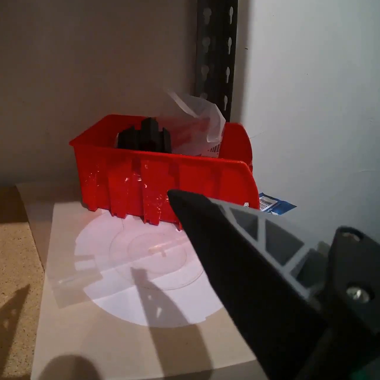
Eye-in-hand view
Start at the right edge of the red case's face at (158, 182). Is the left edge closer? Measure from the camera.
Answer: No.
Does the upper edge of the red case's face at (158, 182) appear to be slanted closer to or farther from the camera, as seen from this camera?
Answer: Closer to the camera.
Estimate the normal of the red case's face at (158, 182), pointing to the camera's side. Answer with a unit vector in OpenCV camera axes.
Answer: (-0.12, 0.60, -0.79)
